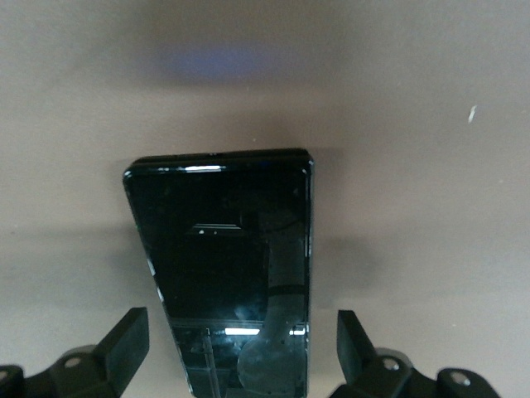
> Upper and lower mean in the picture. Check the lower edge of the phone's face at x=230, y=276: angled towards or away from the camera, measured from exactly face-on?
away from the camera
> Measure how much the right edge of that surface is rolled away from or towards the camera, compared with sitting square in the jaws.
2° towards the camera
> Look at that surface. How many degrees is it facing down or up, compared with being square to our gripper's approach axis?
23° down
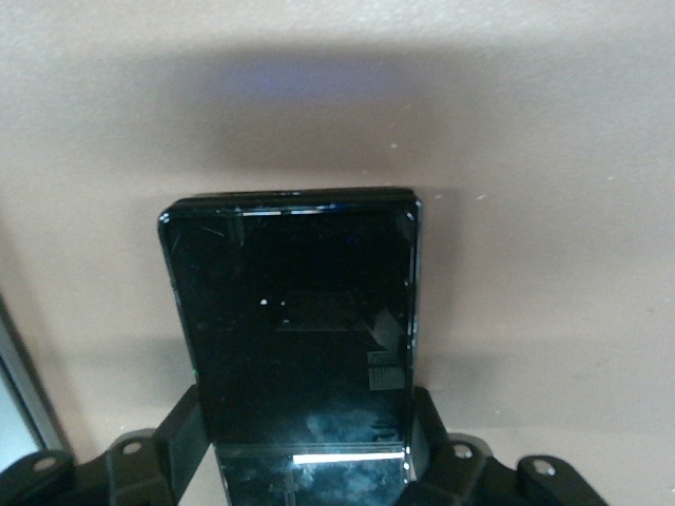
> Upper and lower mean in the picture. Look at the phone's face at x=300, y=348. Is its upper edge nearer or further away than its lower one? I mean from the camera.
nearer
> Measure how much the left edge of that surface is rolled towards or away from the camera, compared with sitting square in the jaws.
3° away from the camera
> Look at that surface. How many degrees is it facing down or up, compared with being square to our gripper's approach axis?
17° down
